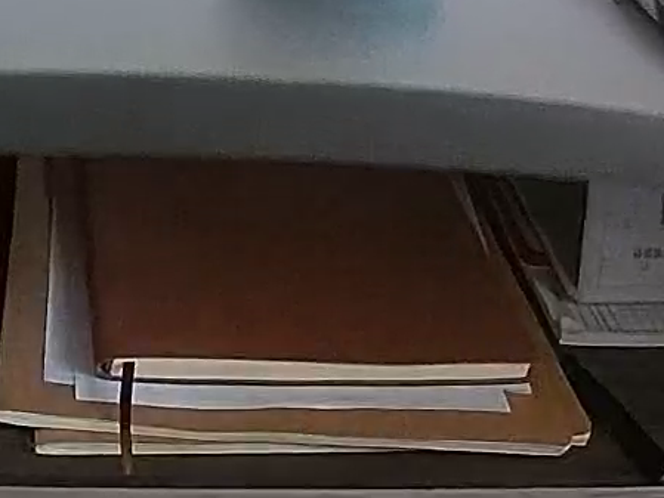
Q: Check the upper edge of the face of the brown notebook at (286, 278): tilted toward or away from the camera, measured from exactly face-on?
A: away
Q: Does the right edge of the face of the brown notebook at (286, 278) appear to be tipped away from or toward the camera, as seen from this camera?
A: away
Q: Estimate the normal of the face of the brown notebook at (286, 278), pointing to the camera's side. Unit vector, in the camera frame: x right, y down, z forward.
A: (0.21, -0.80, -0.57)
